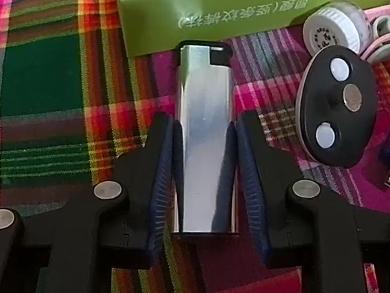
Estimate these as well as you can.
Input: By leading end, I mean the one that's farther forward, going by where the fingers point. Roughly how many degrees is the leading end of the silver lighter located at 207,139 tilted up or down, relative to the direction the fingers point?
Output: 39 degrees up.
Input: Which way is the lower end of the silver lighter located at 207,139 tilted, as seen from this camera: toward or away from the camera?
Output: Toward.
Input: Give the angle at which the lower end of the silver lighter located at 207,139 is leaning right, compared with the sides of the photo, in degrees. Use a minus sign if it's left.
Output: 0
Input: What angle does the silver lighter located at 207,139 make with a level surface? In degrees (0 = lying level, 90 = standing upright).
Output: 3 degrees.
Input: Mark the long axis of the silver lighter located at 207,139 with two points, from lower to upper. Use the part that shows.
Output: 206,236 and 207,41
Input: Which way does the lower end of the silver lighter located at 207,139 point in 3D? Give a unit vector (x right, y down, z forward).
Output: (-0.02, 0.96, -0.29)
